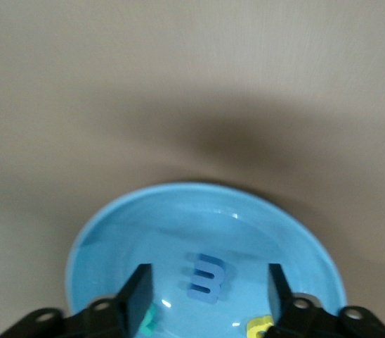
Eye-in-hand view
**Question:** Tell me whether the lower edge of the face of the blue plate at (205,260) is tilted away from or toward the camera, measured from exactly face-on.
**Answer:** Away

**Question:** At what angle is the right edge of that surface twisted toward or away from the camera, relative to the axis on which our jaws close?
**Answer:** 7° toward

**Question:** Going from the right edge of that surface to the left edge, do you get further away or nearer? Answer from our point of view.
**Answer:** Further away

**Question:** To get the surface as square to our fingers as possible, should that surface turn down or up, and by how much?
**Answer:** Turn it 13° up

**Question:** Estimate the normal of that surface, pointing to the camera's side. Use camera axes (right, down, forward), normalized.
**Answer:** x=-0.23, y=0.31, z=-0.92

